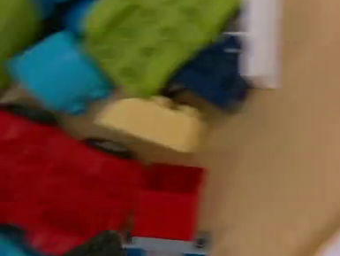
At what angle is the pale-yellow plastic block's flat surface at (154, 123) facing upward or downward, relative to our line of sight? 3° up.
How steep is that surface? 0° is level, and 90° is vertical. 1°.
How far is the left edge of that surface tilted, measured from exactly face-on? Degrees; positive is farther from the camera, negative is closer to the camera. 16
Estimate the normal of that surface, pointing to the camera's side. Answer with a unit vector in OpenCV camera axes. x=-0.24, y=-0.04, z=-0.97
